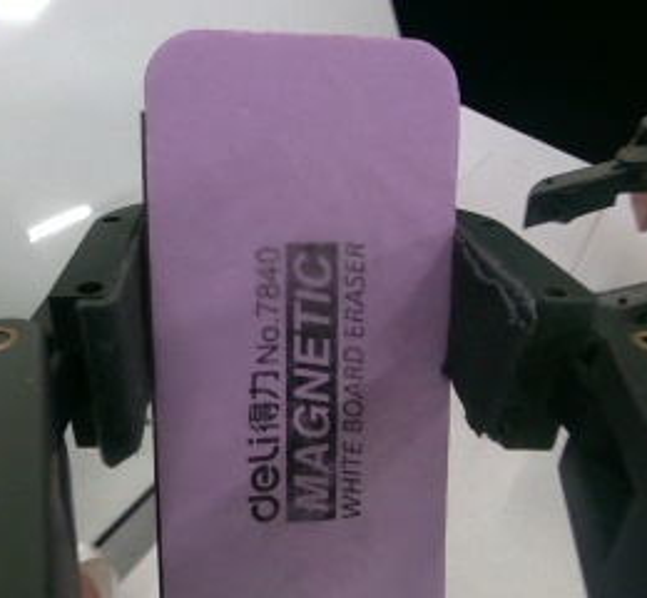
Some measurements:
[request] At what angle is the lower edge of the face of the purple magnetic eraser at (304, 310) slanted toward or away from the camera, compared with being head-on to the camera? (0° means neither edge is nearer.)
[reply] 6° away.
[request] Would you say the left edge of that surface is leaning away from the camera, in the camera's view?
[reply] No.
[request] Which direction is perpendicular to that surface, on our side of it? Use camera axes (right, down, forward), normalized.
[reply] [0.24, 0.09, -0.97]
